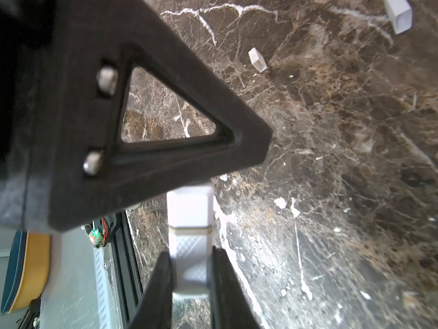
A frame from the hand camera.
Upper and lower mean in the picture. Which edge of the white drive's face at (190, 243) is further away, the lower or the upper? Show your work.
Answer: Normal (right, down, forward): (0.12, 0.35, -0.93)
Result: lower
